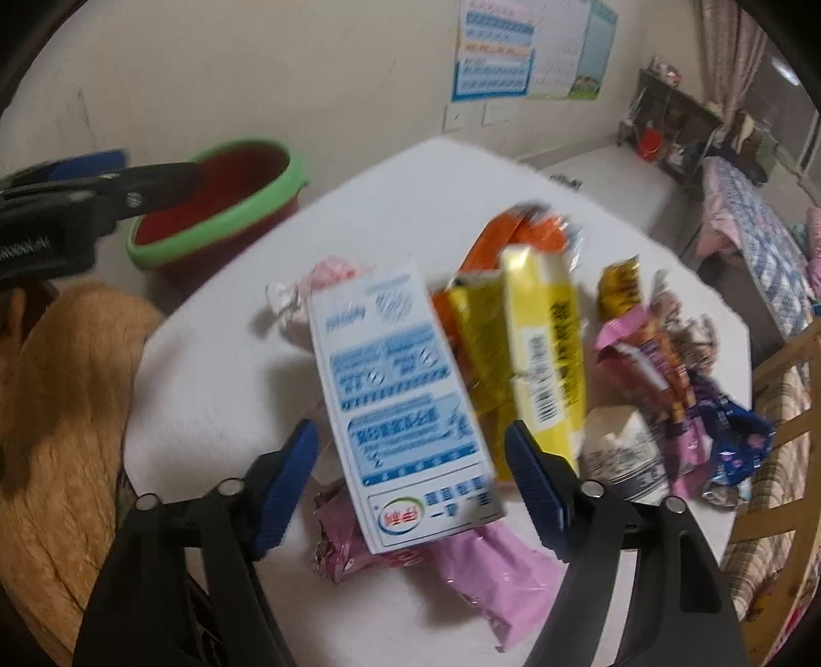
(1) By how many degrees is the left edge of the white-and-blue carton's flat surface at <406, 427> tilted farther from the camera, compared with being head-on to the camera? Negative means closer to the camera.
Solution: 4
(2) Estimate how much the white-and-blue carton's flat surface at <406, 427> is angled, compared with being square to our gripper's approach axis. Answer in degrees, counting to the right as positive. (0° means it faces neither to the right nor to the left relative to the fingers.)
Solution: -4
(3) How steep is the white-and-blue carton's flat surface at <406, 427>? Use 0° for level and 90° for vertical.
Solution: 11 deg.
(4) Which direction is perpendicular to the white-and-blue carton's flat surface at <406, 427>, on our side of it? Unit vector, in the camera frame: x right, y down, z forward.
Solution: x=-0.06, y=-0.38, z=-0.92
